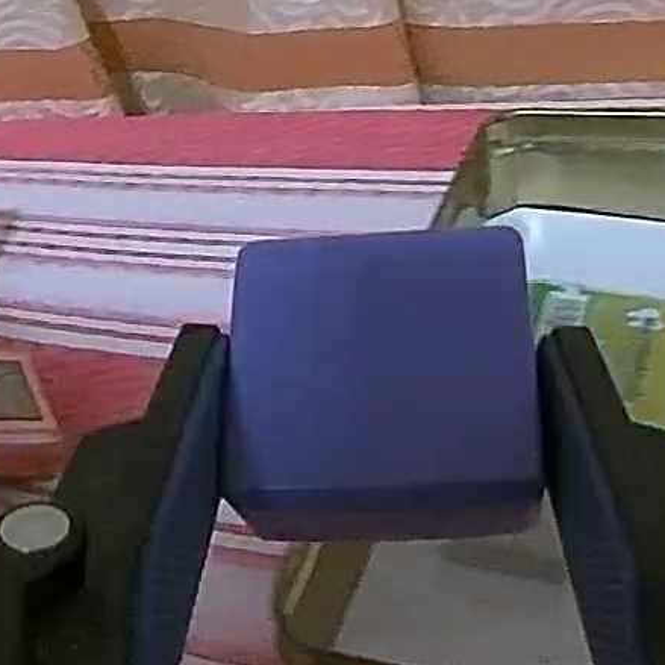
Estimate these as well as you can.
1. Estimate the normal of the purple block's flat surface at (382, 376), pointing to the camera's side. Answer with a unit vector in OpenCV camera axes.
x=-0.16, y=-0.41, z=-0.90
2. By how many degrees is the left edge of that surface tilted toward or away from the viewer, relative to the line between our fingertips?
7 degrees away.
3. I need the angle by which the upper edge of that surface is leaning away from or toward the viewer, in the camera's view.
22 degrees away.
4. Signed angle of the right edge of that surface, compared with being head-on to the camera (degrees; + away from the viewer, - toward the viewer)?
-7
